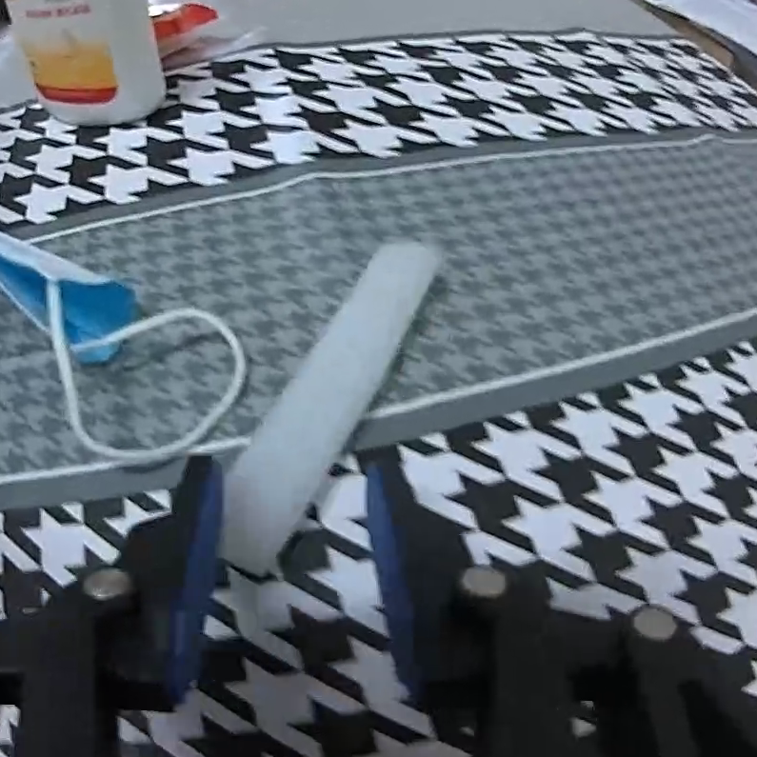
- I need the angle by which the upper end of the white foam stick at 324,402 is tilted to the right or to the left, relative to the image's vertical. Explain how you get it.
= Ends: upper 417,239; lower 228,561
Result: 30° to the right
